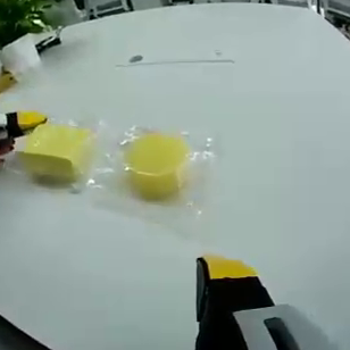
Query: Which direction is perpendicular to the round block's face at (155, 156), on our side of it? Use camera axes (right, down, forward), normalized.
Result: [-0.11, -0.58, -0.81]
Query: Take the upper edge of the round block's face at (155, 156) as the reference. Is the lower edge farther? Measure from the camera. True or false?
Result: False.
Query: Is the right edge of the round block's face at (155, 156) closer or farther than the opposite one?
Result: Closer.
